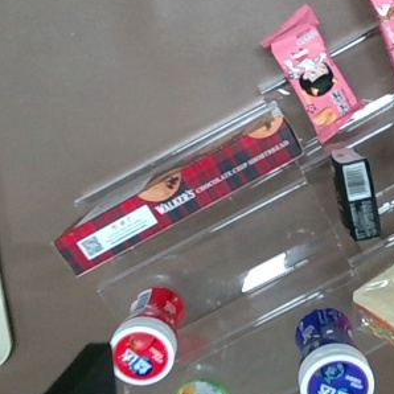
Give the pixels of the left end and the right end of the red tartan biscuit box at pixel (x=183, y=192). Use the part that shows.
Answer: (x=62, y=258) and (x=293, y=131)
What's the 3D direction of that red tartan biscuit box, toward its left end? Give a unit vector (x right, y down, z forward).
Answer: (-0.85, 0.47, 0.24)
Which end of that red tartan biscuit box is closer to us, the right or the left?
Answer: Right
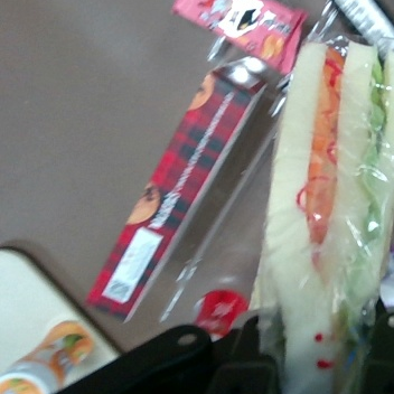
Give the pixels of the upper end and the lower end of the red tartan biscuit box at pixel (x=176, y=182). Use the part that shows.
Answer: (x=238, y=73) and (x=103, y=311)
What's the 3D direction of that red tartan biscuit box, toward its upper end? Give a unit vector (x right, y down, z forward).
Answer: (0.42, -0.79, -0.45)
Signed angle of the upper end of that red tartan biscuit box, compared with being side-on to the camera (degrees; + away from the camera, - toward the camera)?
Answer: -29
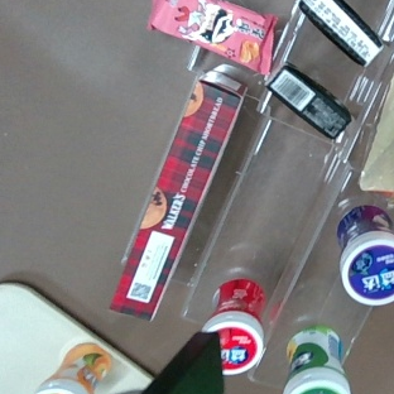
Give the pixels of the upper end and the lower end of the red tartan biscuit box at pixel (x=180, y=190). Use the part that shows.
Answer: (x=226, y=75) and (x=130, y=315)
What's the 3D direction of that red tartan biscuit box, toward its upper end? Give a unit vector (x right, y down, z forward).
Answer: (0.32, -0.87, -0.37)
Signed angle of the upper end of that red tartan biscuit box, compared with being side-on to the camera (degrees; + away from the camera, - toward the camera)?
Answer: -23
